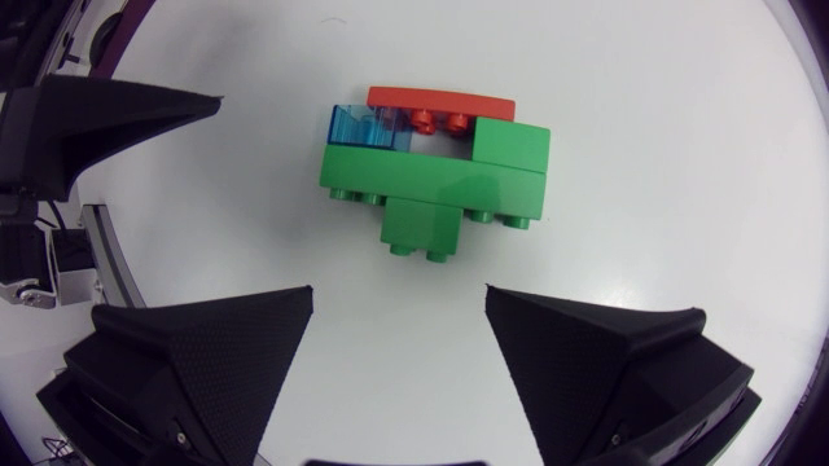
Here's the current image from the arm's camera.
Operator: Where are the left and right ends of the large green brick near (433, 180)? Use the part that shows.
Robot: (321, 166) and (543, 198)
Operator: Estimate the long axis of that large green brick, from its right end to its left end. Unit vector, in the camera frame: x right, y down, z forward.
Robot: x=-0.97, y=-0.17, z=0.16
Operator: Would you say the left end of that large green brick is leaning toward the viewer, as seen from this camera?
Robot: no
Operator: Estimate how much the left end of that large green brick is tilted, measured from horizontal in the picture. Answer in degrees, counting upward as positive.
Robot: 8
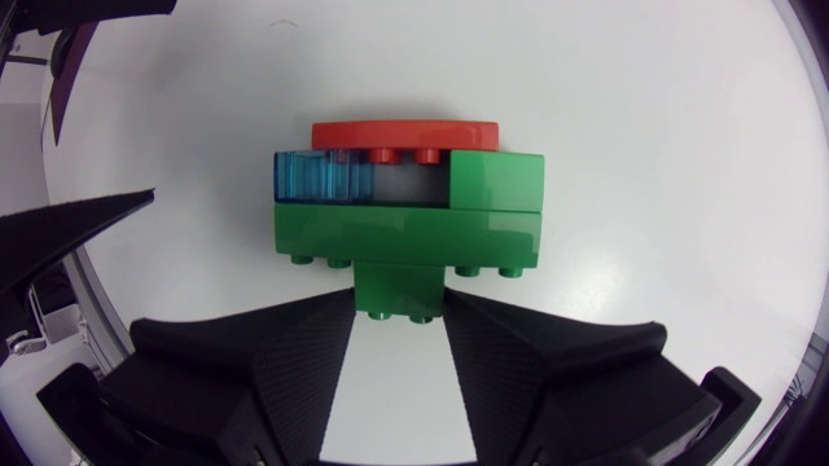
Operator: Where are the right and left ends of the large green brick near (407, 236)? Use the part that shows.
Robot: (540, 239) and (273, 230)
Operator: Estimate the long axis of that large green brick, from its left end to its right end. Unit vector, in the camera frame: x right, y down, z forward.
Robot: x=1.00, y=0.03, z=-0.07
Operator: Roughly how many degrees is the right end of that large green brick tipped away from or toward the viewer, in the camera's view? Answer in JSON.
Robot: {"direction": "toward", "degrees": 7}
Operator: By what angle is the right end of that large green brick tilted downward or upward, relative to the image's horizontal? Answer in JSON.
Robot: {"direction": "down", "degrees": 2}
